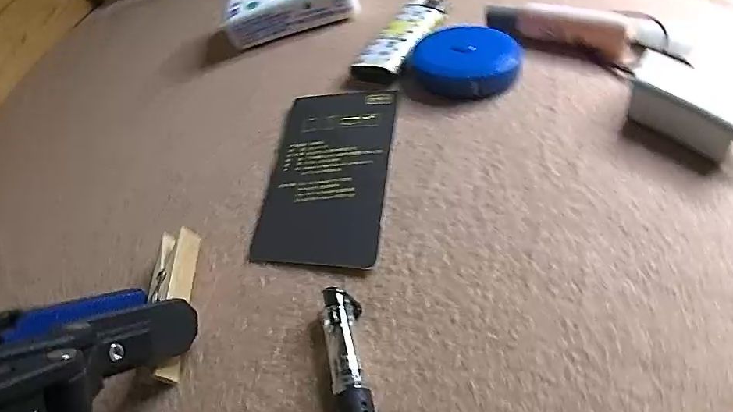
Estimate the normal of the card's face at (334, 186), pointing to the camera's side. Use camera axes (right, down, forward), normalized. x=-0.22, y=-0.64, z=-0.74
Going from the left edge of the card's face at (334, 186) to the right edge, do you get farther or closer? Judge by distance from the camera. closer
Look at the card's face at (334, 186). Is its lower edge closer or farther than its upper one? closer
